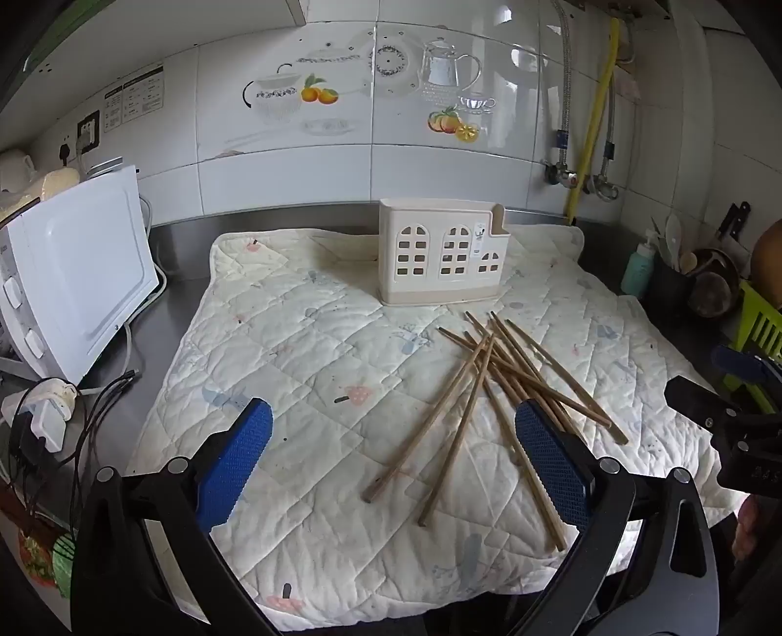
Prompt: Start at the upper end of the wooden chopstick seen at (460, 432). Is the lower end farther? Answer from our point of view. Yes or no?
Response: no

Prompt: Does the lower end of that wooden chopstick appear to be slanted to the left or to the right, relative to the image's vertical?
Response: left

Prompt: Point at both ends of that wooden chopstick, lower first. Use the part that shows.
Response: (420, 525) and (493, 335)

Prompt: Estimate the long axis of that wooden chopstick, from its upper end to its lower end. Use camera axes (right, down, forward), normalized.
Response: [-0.44, 0.55, -0.71]

